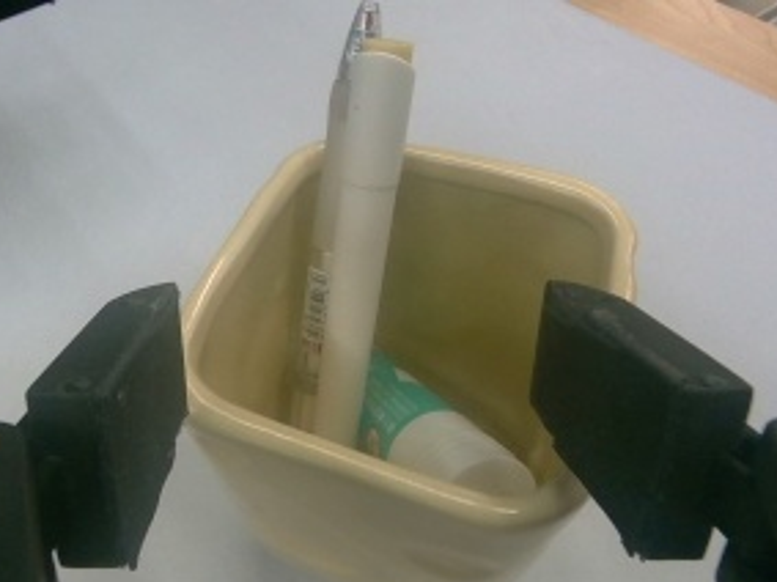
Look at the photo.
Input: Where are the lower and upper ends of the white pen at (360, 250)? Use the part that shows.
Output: (335, 442) and (386, 39)
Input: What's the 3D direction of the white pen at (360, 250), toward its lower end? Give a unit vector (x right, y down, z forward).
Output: (-0.14, 0.96, 0.26)
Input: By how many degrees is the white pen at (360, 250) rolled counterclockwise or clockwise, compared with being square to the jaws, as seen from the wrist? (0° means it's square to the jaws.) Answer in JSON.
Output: {"direction": "CW", "degrees": 5}
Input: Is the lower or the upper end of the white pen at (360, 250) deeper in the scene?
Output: lower
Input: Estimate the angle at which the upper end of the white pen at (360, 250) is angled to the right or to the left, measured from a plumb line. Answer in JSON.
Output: {"direction": "right", "degrees": 9}
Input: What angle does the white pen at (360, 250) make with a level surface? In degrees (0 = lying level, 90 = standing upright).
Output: 52 degrees
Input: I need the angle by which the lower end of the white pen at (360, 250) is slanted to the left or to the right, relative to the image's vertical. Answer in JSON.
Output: {"direction": "left", "degrees": 7}
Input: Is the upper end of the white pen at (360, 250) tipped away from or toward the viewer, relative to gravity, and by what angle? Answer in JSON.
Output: {"direction": "away", "degrees": 38}
